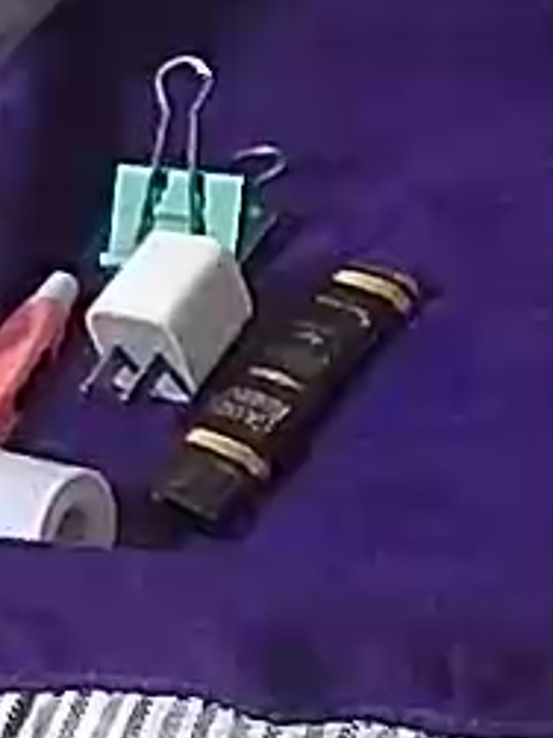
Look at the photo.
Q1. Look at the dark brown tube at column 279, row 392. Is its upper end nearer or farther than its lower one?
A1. farther

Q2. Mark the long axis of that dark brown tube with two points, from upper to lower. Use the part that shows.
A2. column 395, row 260 and column 167, row 528

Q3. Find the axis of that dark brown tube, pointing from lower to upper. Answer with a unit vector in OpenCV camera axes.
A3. x=0.59, y=-0.65, z=0.47

